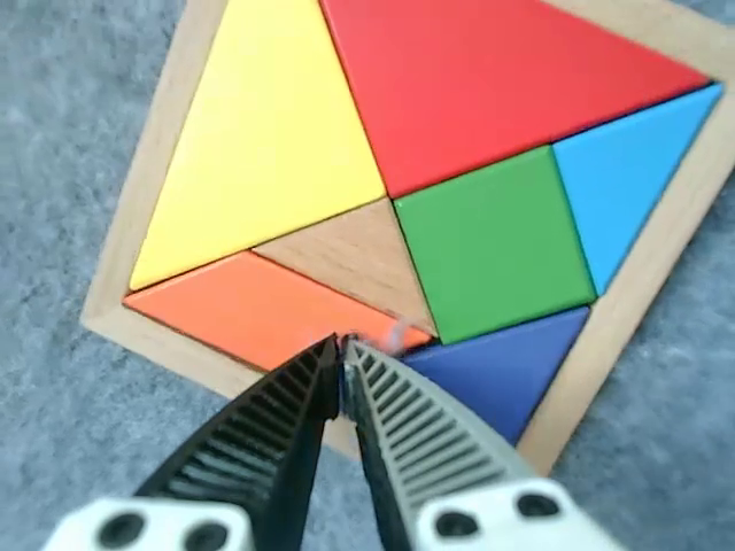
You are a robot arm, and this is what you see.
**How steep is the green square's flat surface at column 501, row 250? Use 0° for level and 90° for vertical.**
2°

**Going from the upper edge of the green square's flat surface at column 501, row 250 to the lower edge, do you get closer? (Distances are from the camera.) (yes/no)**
no

